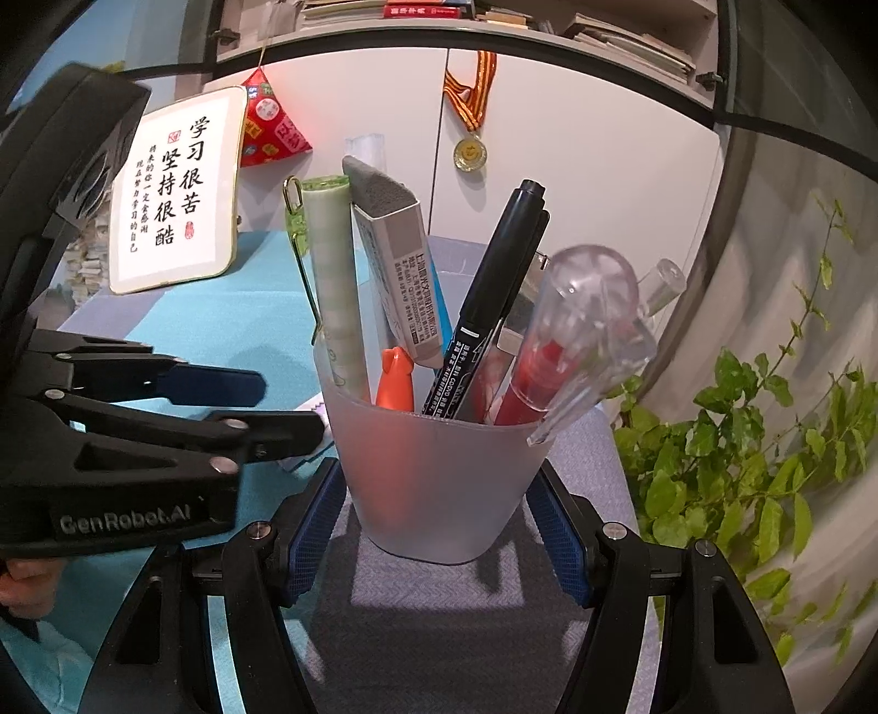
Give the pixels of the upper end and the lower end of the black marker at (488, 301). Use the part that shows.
(538, 183) and (436, 419)
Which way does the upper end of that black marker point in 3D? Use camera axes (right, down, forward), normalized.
(0.39, -0.91, -0.17)
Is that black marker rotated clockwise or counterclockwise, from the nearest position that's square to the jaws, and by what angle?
CW by 22 degrees
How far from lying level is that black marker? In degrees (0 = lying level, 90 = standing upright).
58 degrees
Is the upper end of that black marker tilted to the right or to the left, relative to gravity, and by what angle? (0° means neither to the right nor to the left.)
Right by 13 degrees
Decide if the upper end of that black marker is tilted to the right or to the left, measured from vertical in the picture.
Right
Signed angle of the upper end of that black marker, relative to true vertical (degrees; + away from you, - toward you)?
30
